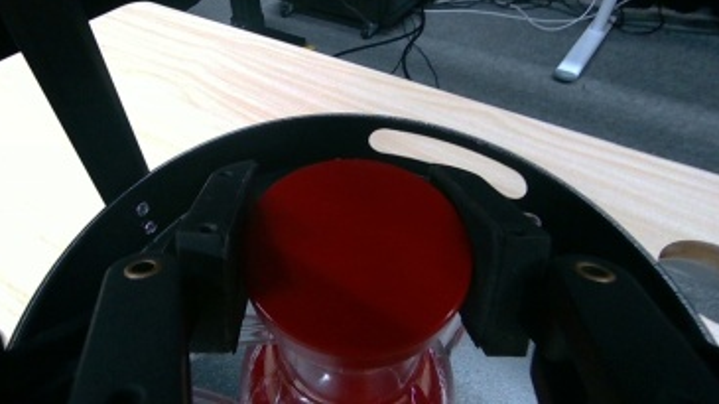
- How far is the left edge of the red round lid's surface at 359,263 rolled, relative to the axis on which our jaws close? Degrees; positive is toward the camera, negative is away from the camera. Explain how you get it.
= Normal (right, down, forward): [0.08, -0.65, -0.76]
Line between the fingertips: [0.99, 0.00, 0.13]
Result: -1
